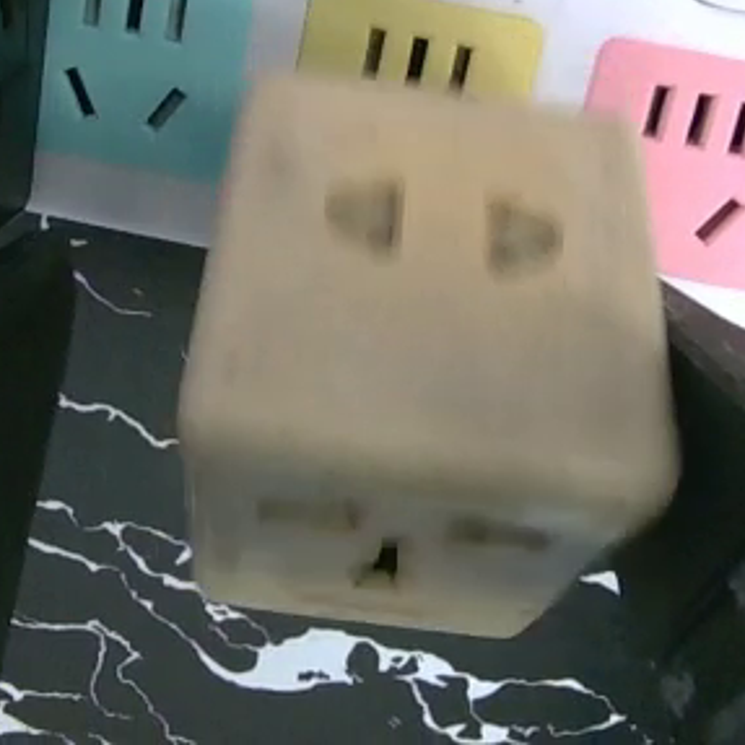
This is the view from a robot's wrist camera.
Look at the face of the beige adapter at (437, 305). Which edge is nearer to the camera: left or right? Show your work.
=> Normal (right, down, forward): (0.15, -0.41, -0.90)
Result: Left
